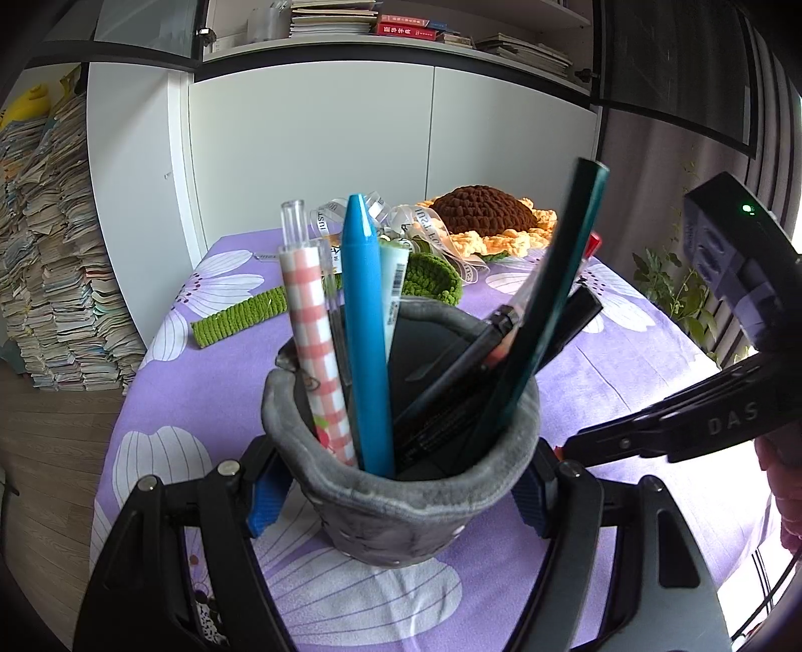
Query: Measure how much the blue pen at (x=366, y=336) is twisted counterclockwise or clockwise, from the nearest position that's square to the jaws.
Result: 2° CCW
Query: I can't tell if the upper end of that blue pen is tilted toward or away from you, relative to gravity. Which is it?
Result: away
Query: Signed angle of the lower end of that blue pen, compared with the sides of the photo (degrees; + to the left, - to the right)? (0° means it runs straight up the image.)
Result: -4
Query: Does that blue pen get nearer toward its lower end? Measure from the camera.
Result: nope
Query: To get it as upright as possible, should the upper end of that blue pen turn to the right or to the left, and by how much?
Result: turn it 3° right
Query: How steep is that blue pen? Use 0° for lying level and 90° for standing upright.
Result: 67°
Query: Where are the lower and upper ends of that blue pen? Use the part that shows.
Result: (x=379, y=478) and (x=359, y=194)
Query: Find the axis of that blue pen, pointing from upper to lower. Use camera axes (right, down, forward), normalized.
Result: x=0.03, y=0.97, z=0.25
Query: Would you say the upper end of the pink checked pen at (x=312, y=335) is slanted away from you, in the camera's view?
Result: nope
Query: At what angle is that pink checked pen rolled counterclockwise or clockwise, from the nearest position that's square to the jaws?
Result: 8° CCW
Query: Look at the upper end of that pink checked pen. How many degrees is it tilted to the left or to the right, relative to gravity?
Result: 2° left
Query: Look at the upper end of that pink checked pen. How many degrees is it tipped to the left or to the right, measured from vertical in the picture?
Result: 11° left
